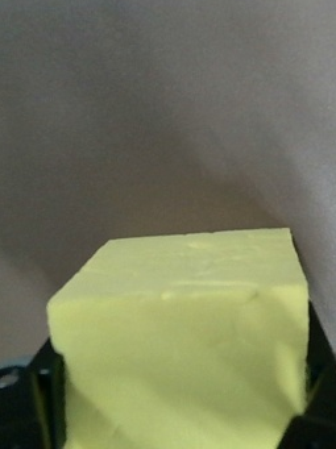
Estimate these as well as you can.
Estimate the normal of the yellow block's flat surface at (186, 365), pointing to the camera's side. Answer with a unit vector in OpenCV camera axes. (-0.15, 0.24, -0.96)
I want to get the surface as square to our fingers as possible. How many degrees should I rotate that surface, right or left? Turn it right by 3°.
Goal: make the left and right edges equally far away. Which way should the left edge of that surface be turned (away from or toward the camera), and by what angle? Turn it toward the camera by 7°.
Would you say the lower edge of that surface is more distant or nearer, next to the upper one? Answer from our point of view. More distant.
